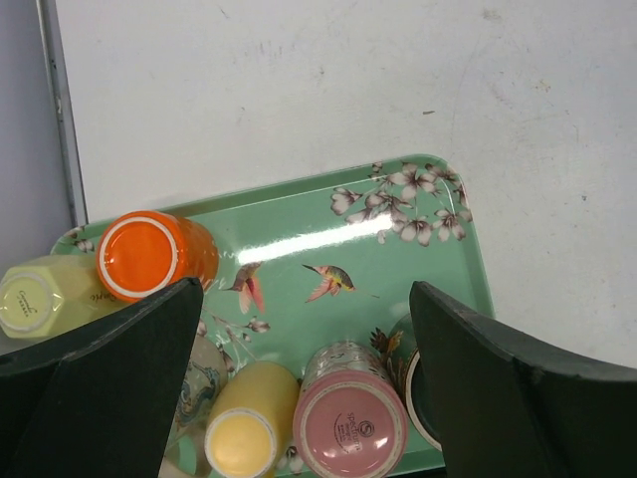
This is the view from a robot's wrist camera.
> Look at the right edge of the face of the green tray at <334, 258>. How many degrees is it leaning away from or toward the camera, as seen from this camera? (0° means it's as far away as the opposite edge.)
0 deg.
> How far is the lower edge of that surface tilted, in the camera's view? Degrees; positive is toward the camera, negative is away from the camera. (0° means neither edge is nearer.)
2
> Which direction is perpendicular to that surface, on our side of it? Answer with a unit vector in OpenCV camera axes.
x=-0.05, y=-0.08, z=-1.00
